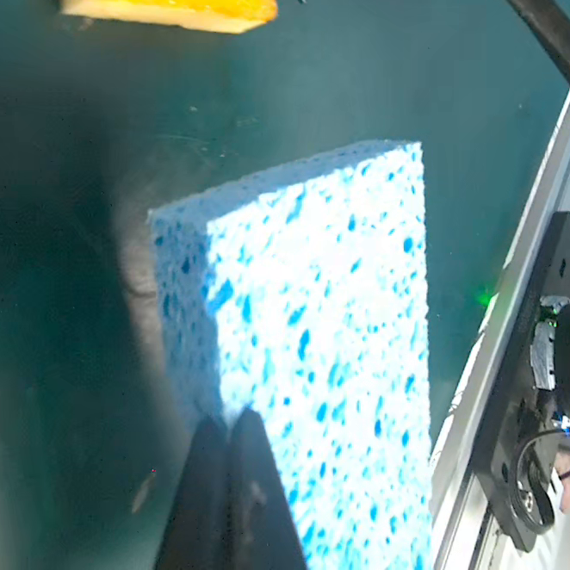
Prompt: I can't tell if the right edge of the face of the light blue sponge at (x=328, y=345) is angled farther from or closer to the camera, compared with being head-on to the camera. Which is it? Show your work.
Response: Normal (right, down, forward): (0.71, 0.19, -0.68)
Result: farther

